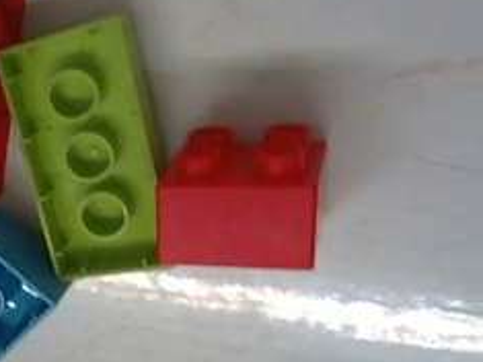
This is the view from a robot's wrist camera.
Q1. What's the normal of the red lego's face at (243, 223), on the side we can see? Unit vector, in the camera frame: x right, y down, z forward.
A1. [-0.11, 0.32, -0.94]

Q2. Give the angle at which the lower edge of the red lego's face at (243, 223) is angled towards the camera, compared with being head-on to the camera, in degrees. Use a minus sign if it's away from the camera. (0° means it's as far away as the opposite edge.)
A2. -22

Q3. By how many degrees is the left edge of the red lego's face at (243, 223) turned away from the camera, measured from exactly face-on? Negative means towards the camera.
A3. 7

